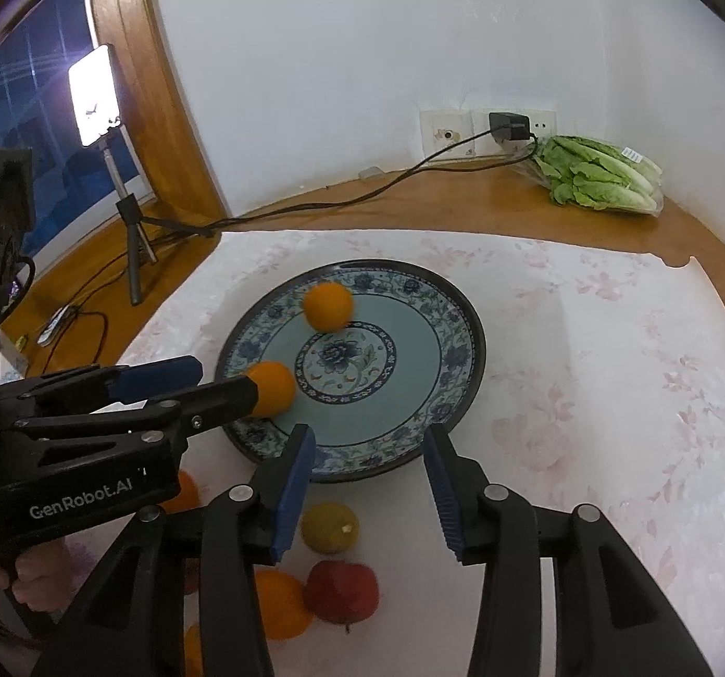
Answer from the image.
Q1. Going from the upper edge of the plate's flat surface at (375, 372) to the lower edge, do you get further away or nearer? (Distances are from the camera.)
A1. Nearer.

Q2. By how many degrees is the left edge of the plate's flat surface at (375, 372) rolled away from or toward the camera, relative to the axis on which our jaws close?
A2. Away by 11°.

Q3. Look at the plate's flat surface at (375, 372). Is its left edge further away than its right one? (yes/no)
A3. Yes.

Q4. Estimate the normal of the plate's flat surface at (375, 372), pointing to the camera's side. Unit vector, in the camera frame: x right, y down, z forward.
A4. (-0.21, -0.66, -0.72)

